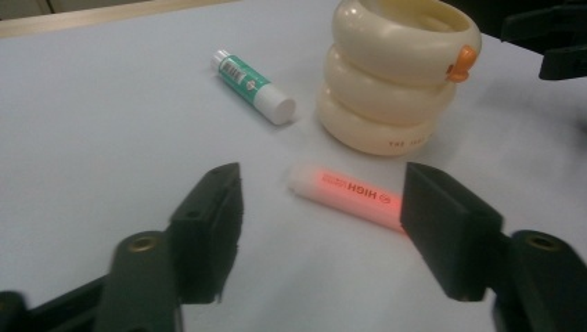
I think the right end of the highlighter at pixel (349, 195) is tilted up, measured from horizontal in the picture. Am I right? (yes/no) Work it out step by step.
Ends: right (410, 218); left (293, 174)
Result: no
